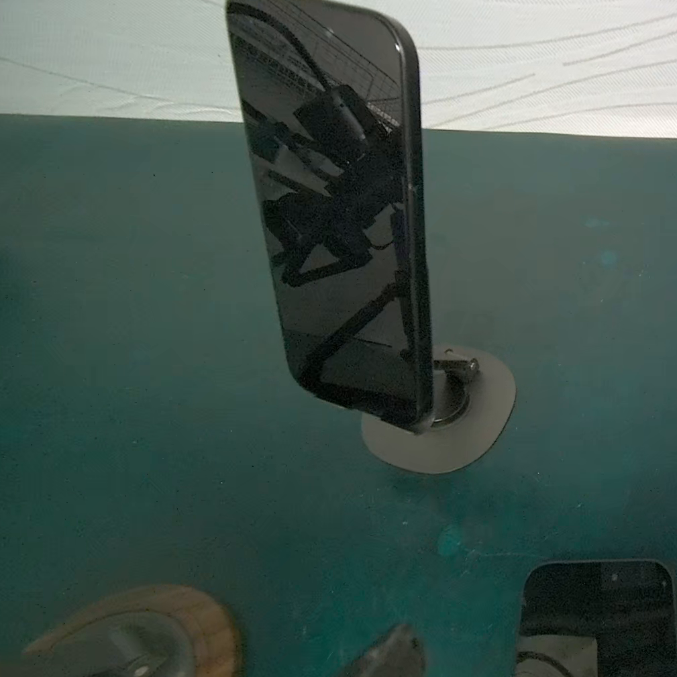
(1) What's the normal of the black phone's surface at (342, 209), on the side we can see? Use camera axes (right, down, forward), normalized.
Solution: x=-0.68, y=0.35, z=-0.65
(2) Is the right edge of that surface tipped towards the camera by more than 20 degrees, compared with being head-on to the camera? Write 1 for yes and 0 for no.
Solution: 1
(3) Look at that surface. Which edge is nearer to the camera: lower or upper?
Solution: Upper.
